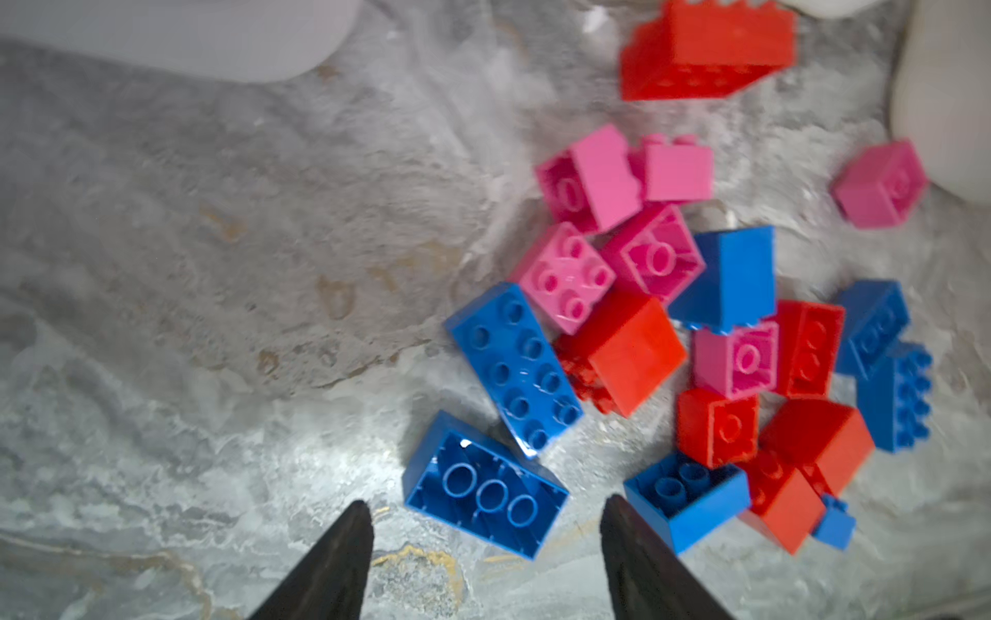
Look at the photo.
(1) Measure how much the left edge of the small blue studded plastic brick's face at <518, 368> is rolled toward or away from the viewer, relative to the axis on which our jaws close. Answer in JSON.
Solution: {"direction": "toward", "degrees": 16}
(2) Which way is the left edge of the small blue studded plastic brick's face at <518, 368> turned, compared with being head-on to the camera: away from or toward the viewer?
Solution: Toward.
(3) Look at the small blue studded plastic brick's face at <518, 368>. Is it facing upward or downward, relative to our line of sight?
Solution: Down.
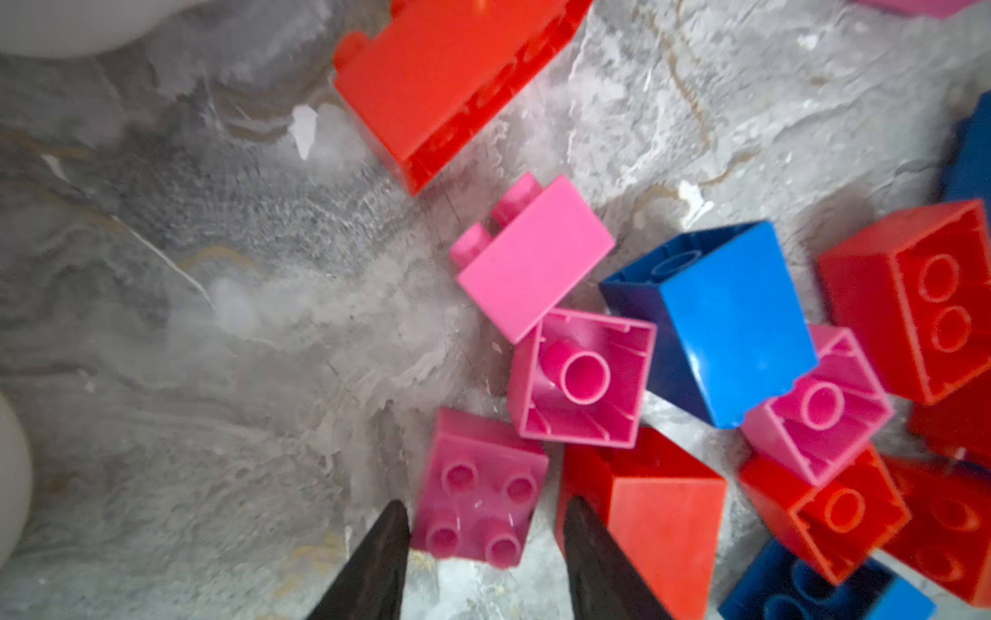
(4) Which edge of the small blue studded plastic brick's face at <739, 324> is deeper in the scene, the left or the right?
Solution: Right.
